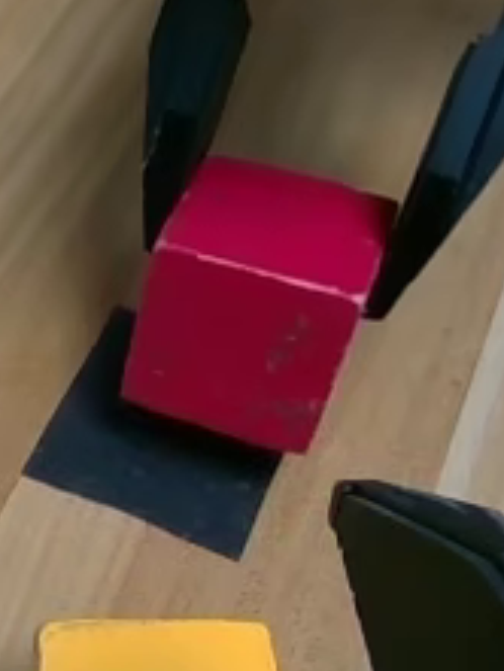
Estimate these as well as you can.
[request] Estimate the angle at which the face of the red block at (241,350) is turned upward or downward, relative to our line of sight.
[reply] Downward by 36 degrees
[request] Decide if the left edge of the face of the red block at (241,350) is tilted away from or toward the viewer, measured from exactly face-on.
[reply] Away from the viewer
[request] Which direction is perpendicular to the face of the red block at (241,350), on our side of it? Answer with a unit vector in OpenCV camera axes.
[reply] [-0.25, 0.56, -0.79]
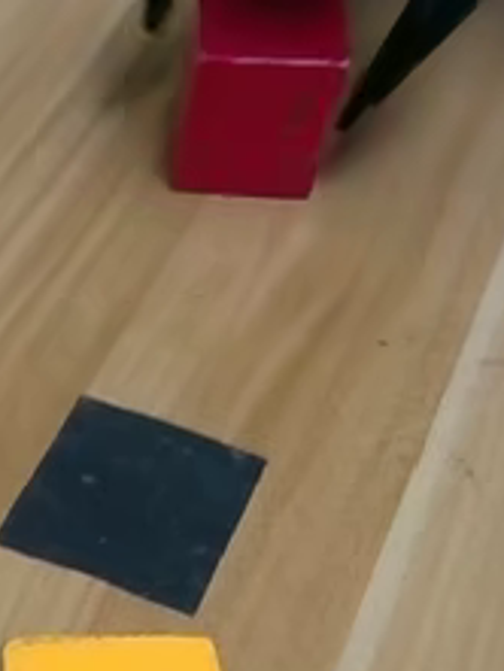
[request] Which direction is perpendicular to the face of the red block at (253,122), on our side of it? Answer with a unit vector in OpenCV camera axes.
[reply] [-0.05, 0.66, -0.75]
